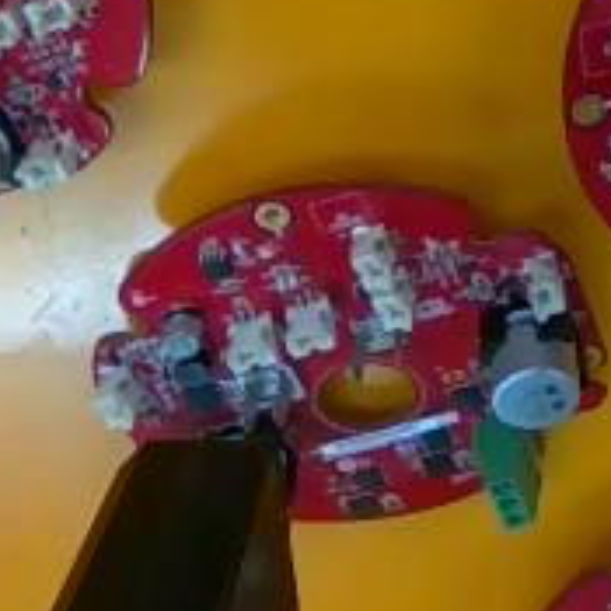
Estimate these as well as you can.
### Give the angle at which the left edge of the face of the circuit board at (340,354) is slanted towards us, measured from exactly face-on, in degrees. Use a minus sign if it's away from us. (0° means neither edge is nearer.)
-3

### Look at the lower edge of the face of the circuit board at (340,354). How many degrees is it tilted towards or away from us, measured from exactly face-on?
Away by 49°.

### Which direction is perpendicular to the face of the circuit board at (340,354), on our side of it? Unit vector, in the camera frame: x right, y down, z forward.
[-0.05, 0.73, -0.68]

